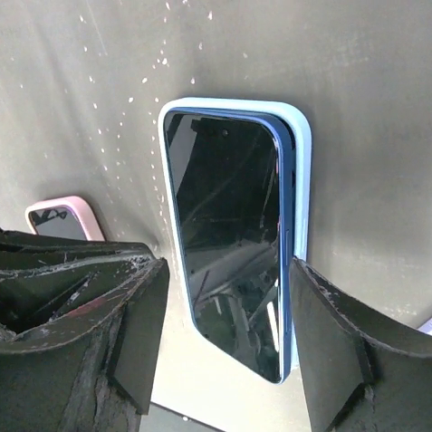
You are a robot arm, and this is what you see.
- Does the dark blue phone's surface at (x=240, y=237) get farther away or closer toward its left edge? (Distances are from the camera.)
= farther away
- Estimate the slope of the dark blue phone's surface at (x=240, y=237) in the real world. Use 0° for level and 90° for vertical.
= 9 deg
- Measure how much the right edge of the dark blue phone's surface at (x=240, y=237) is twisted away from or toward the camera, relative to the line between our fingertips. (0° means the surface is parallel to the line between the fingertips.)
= toward by 40 deg
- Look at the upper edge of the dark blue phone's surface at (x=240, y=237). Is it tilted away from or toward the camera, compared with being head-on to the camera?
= toward
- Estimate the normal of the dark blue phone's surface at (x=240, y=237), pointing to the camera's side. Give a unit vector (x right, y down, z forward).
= [-0.68, 0.35, -0.65]
